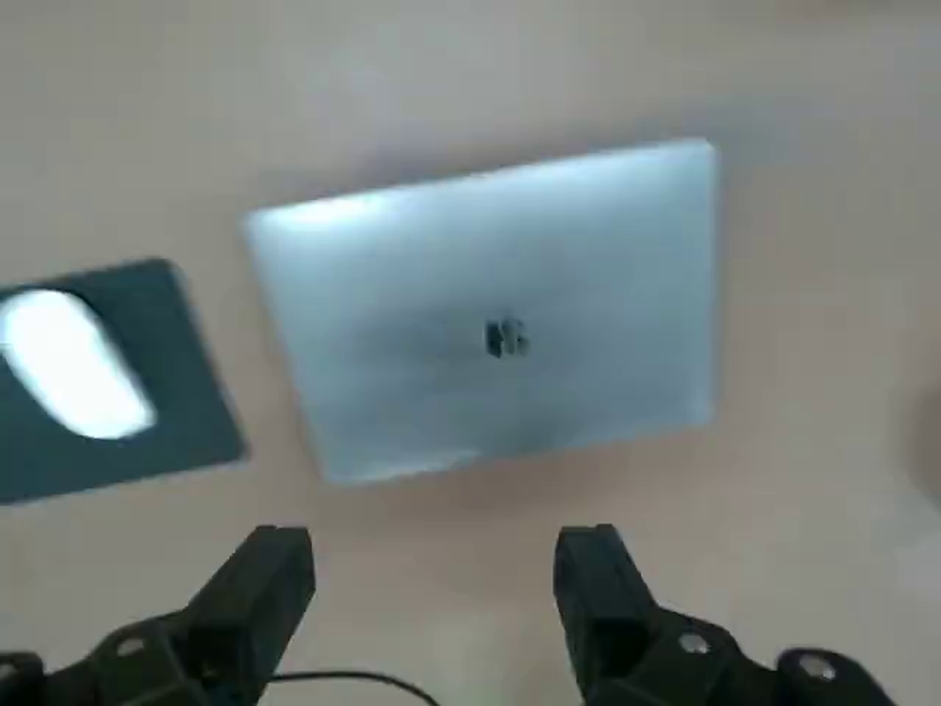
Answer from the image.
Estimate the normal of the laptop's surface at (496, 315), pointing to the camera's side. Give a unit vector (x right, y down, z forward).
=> x=0.05, y=0.39, z=-0.92
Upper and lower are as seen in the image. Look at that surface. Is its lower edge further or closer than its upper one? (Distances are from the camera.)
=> further
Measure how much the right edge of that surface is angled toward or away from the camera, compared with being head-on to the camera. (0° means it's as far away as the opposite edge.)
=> away by 6 deg
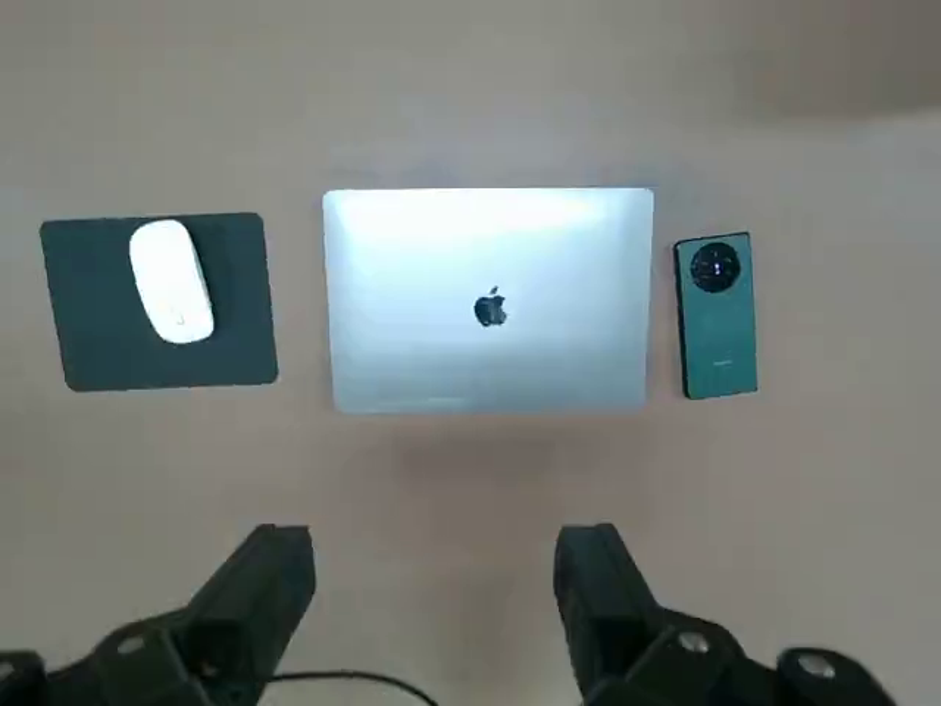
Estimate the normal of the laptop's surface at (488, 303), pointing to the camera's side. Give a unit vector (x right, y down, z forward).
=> x=0.00, y=0.18, z=-0.98
